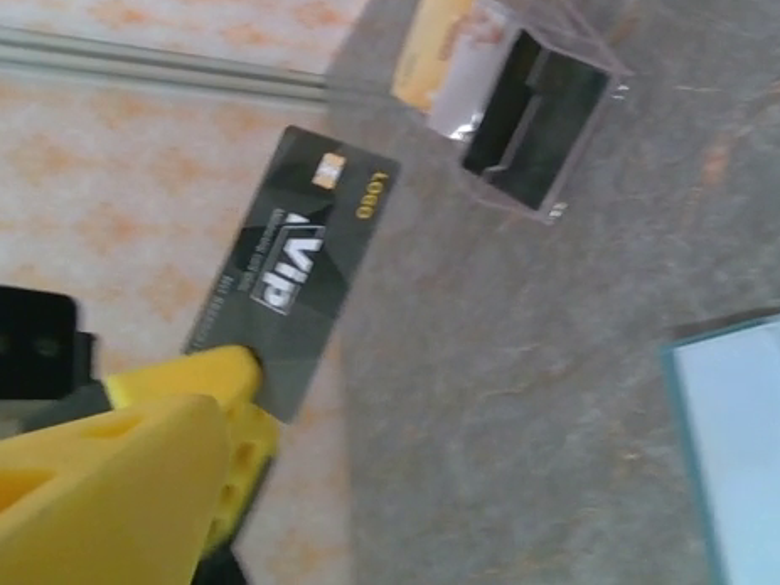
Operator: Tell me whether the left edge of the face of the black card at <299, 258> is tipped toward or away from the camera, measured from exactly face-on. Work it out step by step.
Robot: Normal (right, down, forward): [-0.50, -0.09, -0.86]
Result: Away from the camera.
